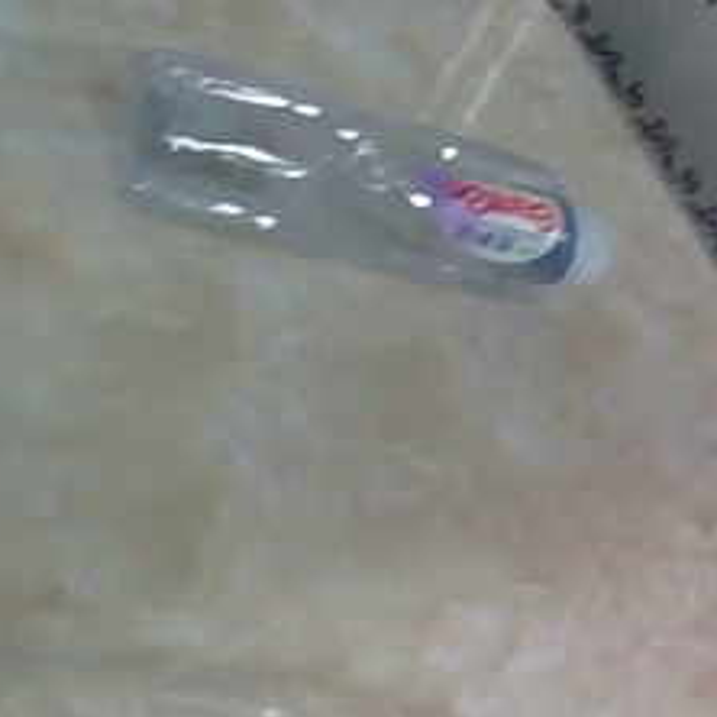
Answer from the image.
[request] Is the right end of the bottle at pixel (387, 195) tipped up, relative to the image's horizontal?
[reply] no
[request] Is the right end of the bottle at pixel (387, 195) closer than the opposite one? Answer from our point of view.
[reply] no
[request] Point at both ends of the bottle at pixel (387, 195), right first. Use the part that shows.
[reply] (609, 258) and (129, 121)
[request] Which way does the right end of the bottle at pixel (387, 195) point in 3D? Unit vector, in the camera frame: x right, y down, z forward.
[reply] (0.95, 0.14, 0.28)
